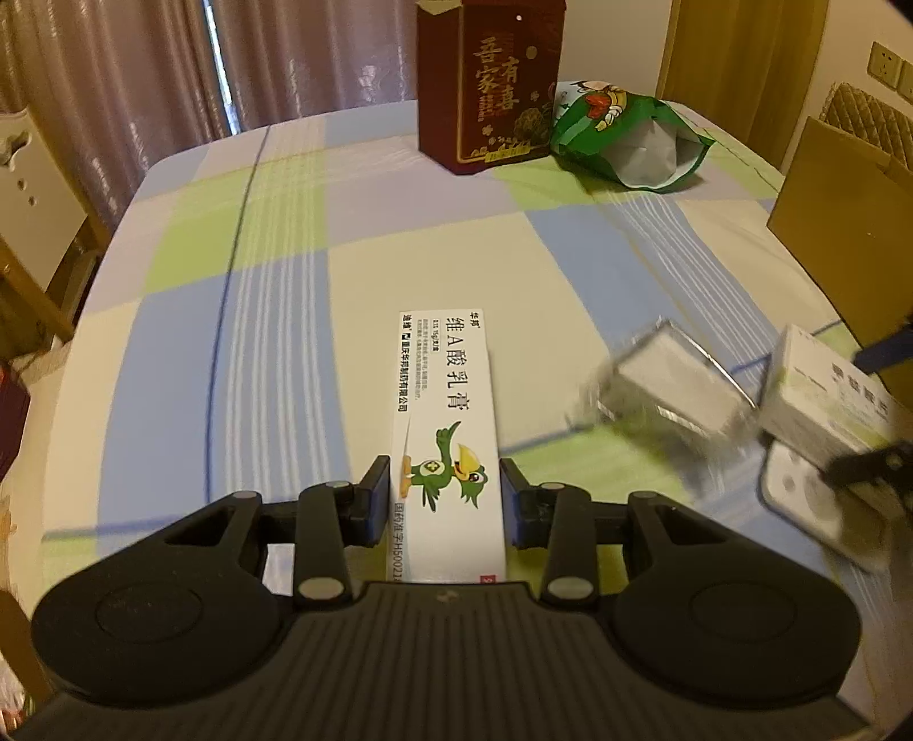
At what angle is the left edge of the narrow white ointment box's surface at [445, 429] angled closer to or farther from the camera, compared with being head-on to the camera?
0 degrees
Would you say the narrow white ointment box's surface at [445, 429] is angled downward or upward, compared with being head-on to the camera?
Upward
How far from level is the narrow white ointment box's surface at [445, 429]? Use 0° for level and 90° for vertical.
0 degrees
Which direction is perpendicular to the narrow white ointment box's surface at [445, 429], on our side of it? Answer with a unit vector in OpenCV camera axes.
[0.02, -0.58, -0.81]
